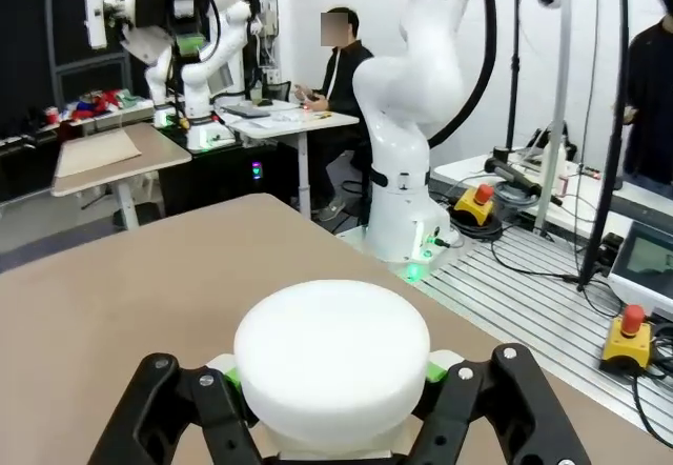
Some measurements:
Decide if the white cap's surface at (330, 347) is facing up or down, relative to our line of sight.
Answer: up
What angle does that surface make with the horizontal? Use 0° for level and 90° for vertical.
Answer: 3°
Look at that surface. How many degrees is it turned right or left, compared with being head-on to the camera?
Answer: left by 6°
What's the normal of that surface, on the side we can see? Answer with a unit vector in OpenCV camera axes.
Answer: (-0.07, -0.87, -0.49)
